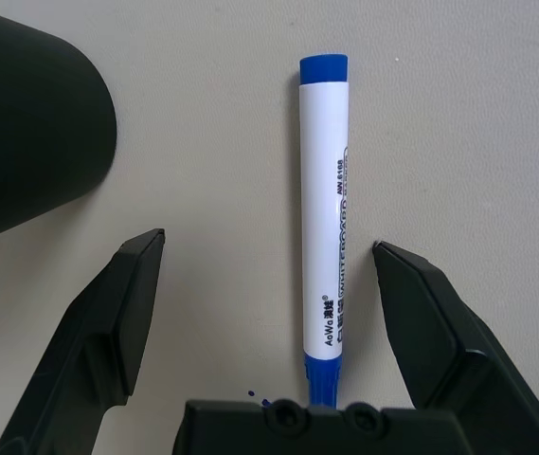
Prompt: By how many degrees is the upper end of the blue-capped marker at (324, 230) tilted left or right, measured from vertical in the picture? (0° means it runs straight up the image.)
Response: 0 degrees

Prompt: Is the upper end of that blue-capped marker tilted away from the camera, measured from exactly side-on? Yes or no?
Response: no

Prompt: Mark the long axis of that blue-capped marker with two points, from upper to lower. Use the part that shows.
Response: (325, 54) and (322, 407)

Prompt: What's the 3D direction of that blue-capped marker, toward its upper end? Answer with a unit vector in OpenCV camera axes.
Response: [-0.03, -0.96, -0.27]

